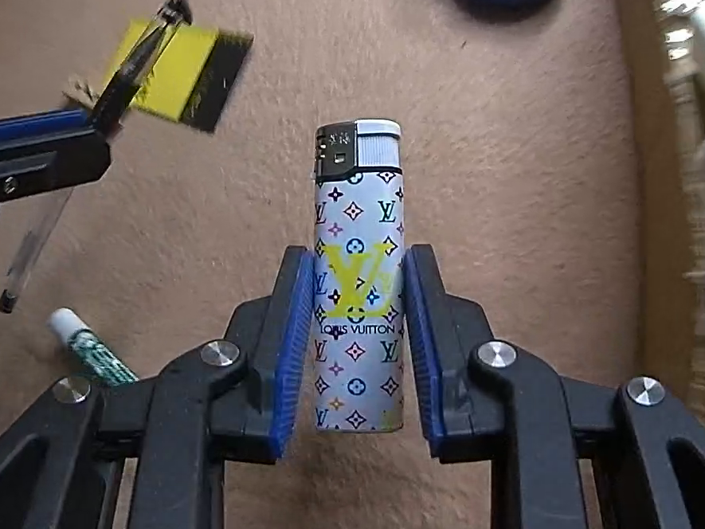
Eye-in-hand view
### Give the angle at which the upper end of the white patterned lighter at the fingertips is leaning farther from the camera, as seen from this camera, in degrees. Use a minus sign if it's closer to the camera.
3

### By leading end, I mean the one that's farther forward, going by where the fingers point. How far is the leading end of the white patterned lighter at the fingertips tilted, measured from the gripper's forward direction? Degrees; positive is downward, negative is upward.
-56

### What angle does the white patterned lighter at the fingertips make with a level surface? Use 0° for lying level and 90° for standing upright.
4°

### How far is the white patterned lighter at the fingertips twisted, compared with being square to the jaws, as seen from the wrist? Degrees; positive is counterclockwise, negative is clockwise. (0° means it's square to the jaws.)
0

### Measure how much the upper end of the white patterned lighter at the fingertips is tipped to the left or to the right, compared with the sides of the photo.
0°

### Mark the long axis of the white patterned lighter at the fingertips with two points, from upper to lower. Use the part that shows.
(358, 119) and (360, 433)

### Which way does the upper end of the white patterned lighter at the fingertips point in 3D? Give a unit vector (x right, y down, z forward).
[0.00, -1.00, 0.07]

